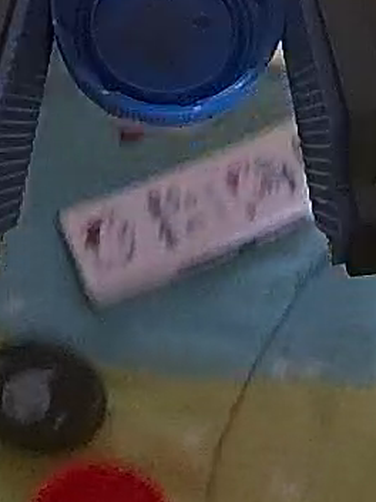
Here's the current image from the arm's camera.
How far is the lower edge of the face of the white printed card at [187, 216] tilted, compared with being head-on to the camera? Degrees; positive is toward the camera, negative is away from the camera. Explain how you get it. Normal (right, down, forward): x=-0.13, y=-0.29, z=-0.95
Result: 19
